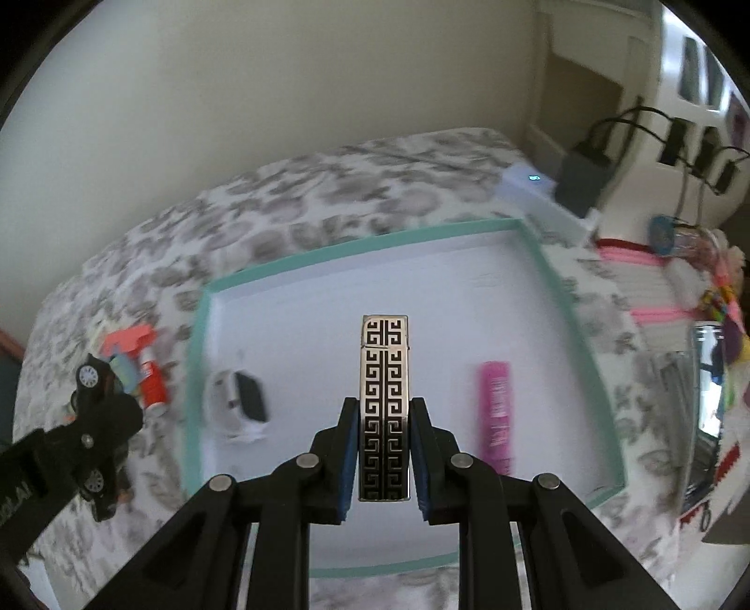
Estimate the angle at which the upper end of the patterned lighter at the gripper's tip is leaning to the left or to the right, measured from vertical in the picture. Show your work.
Ends: upper (382, 315); lower (385, 502)
Result: Left by 1 degree.
